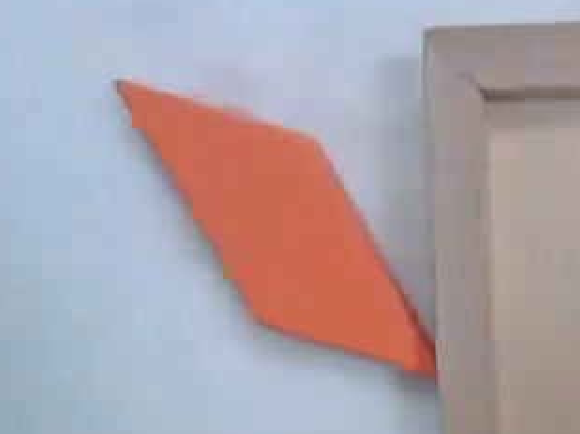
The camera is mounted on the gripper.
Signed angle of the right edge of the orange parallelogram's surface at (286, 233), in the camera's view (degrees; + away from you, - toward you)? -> -20
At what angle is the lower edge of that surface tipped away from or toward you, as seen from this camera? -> 1 degree toward.
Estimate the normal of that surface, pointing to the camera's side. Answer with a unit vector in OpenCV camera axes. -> x=-0.33, y=-0.03, z=-0.94
